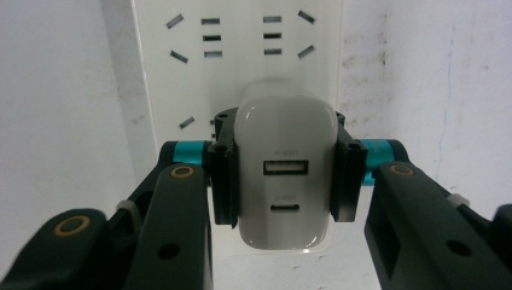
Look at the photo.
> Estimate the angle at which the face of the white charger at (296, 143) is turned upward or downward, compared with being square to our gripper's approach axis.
down by 3 deg
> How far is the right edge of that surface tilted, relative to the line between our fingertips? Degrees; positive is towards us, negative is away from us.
0
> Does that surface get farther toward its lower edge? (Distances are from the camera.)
yep
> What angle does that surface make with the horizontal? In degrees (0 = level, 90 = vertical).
4 deg
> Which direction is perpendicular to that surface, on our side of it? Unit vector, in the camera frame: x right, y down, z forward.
[0.01, 0.35, -0.94]
